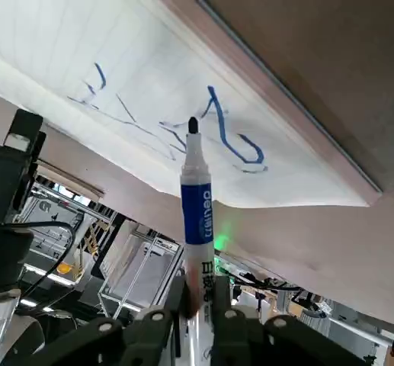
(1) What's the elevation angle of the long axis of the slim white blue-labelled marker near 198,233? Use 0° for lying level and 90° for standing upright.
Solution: 52 deg
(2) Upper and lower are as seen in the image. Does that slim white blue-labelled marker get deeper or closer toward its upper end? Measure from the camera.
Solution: closer
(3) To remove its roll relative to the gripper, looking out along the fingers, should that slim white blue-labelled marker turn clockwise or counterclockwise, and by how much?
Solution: turn it 1 deg clockwise
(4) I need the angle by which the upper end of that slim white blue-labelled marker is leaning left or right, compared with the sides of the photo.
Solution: 2 deg left
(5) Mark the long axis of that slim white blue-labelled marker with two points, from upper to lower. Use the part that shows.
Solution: 194,117 and 204,364
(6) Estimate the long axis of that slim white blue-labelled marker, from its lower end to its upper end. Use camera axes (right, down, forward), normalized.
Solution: (-0.04, -0.98, -0.17)
